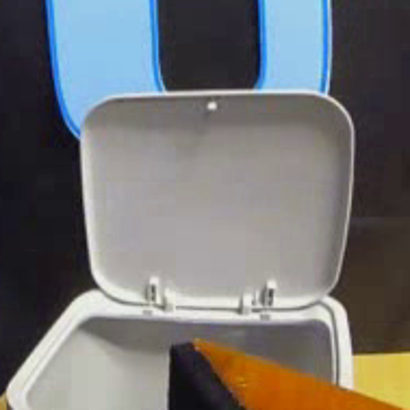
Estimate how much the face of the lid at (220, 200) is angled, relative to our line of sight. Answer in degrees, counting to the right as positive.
-6
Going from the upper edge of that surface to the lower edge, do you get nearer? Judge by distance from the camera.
No.
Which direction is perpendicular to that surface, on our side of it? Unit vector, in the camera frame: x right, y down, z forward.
x=-0.10, y=0.54, z=-0.84
